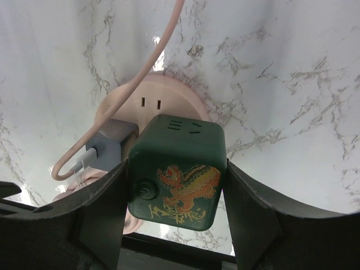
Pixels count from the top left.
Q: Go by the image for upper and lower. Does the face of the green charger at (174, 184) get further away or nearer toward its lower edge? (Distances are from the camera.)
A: further away
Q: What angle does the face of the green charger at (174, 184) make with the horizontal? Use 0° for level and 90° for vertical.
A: 9°
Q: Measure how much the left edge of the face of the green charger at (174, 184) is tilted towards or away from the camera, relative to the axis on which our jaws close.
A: 8° away from the camera
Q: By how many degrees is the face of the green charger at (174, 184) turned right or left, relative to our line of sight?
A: 11° left
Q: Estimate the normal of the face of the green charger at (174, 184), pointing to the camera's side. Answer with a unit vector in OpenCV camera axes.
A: [-0.14, 0.34, -0.93]
